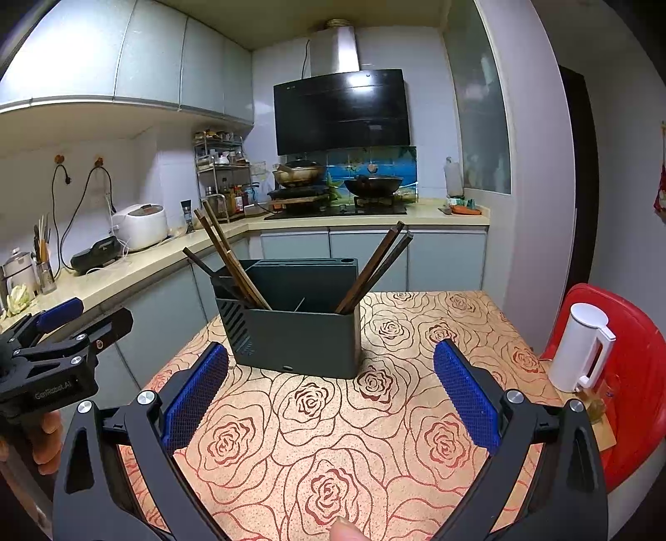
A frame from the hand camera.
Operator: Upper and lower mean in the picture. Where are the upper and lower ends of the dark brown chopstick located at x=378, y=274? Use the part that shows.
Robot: x=411, y=233 and x=344, y=314
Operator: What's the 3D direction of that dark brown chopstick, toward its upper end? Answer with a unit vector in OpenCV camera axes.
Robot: x=0.43, y=-0.64, z=-0.63
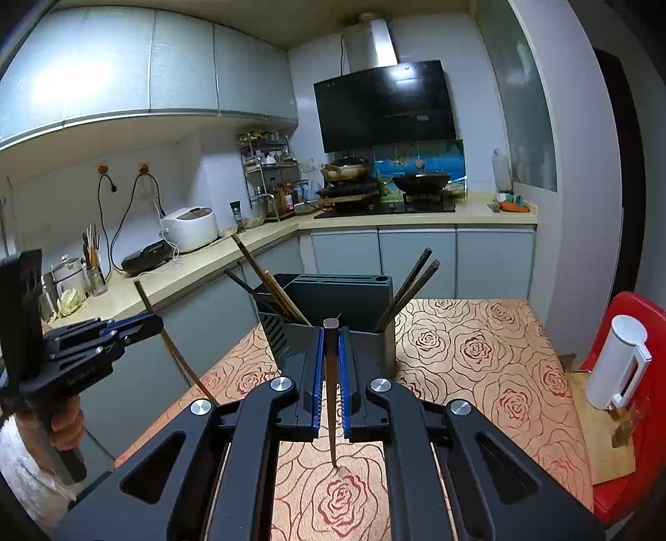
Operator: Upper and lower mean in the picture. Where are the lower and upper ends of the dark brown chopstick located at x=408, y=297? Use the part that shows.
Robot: x=376, y=332 and x=438, y=261
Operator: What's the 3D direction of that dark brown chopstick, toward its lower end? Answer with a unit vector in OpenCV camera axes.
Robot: x=-0.28, y=0.63, z=0.72
